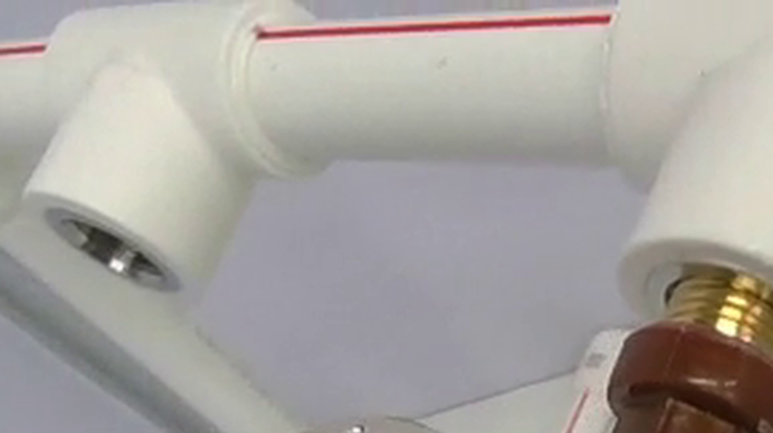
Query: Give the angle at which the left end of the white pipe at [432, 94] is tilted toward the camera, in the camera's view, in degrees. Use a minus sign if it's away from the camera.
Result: -45
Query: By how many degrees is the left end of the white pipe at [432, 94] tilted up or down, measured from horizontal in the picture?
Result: Up by 1 degree
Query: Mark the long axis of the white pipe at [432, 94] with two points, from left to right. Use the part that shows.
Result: [248, 92] and [608, 98]
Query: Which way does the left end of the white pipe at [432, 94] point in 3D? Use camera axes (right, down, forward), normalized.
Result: x=-0.69, y=-0.04, z=0.73
